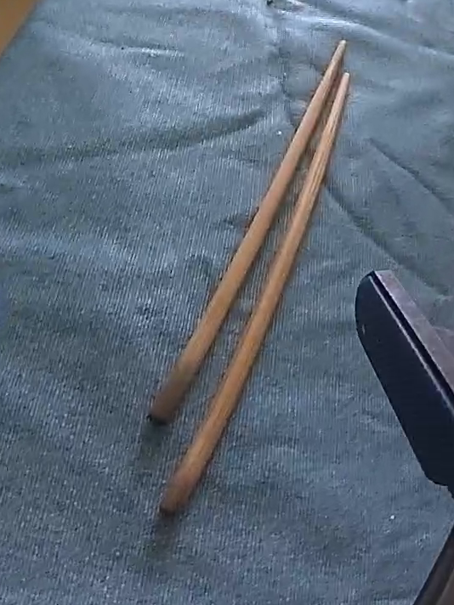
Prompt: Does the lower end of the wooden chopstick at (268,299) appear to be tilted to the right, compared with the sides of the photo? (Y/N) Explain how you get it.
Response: Ends: lower (169,515); upper (349,74)
Result: N

